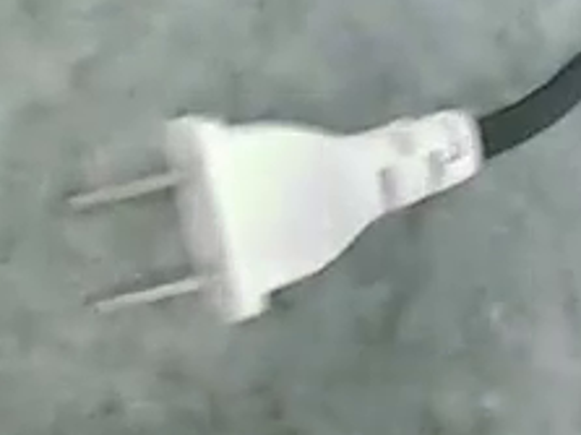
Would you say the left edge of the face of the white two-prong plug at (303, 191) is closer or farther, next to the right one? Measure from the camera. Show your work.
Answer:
Normal (right, down, forward): (0.52, -0.03, -0.86)
Result: Closer
